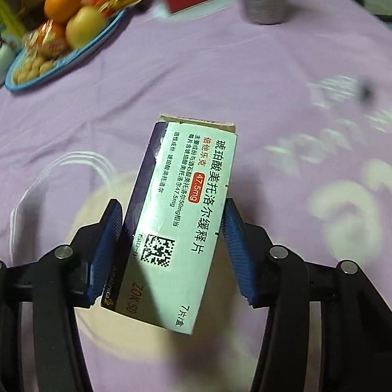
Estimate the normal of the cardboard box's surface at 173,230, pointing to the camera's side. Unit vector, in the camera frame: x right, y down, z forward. [-0.02, -0.25, -0.97]
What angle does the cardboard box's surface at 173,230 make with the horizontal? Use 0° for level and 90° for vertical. 14°
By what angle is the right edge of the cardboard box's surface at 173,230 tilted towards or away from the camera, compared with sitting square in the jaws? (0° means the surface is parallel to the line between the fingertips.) Towards by 6°
